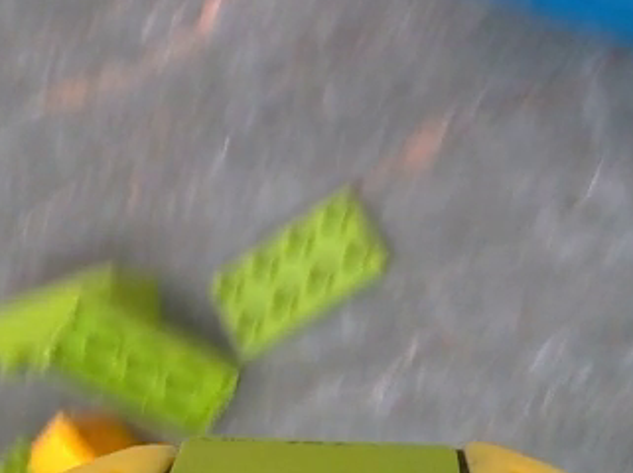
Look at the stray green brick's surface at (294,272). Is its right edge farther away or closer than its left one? closer
